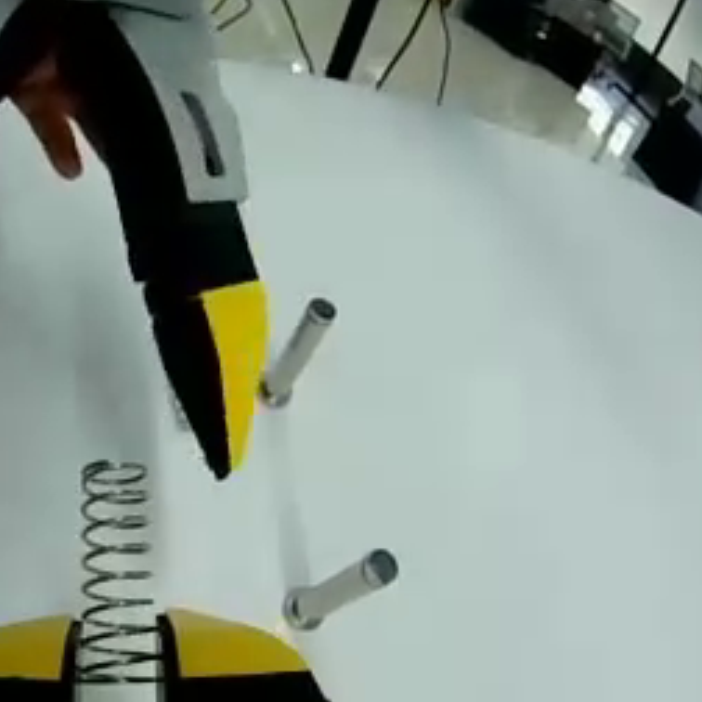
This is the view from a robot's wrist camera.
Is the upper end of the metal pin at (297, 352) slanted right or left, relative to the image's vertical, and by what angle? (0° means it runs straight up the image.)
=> 31° right
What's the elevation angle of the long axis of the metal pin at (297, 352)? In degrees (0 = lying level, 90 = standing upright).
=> 87°
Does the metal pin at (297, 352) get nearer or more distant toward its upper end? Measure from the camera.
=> Nearer
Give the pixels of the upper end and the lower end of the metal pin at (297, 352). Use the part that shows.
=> (327, 301) and (265, 403)
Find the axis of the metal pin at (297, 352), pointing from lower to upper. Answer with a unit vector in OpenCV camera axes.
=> (0.42, -0.57, -0.71)
